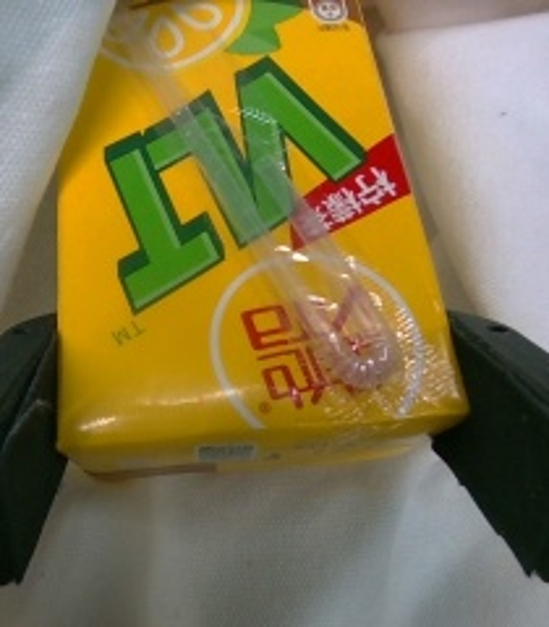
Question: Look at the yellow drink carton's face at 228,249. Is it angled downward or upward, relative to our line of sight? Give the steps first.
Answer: Normal (right, down, forward): (0.13, -0.34, -0.93)
Result: upward

